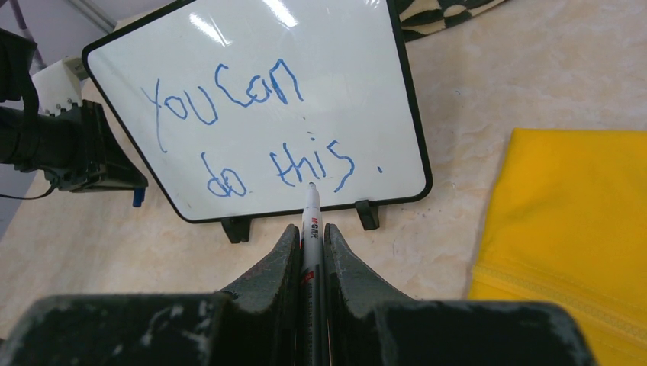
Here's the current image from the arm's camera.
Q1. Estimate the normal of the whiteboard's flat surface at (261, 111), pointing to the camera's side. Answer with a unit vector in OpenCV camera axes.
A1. x=-0.30, y=0.52, z=-0.80

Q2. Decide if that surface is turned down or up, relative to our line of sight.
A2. Down.

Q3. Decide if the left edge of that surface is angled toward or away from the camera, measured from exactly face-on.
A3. Away.

